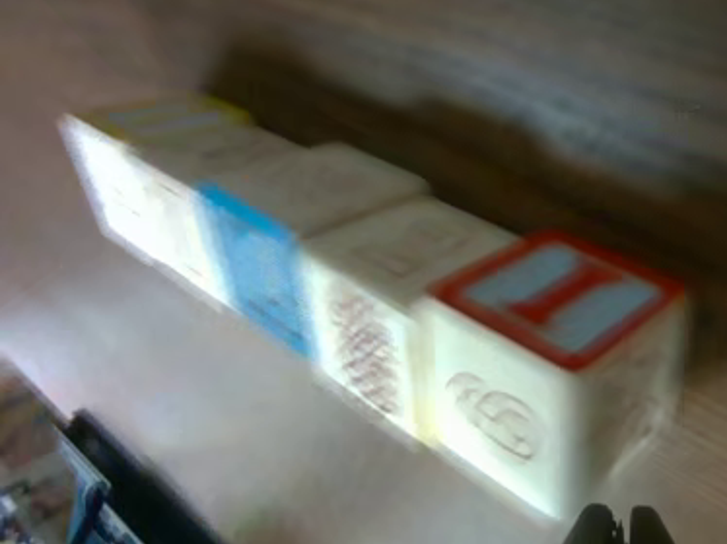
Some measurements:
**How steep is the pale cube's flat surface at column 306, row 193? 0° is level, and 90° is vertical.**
85 degrees

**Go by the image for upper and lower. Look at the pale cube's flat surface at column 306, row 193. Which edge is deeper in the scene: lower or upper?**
The upper edge

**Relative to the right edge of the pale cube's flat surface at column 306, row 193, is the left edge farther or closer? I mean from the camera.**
Farther

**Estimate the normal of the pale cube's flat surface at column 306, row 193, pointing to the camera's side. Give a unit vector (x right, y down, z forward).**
[-0.17, -0.84, -0.52]

